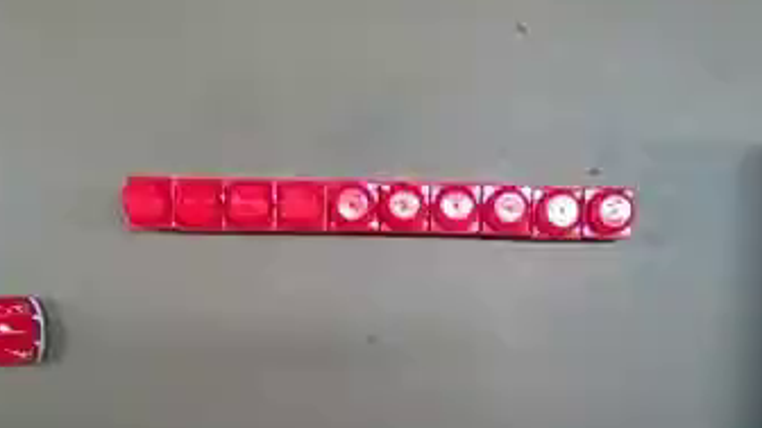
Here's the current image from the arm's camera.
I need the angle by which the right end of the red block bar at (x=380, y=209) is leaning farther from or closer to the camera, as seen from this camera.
4° closer.

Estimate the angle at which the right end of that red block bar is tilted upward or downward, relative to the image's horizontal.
1° down.

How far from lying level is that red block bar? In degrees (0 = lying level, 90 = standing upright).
2°.

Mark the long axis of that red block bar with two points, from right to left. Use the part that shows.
(x=633, y=214) and (x=121, y=204)

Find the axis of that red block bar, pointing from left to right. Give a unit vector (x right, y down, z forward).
x=1.00, y=0.02, z=-0.07

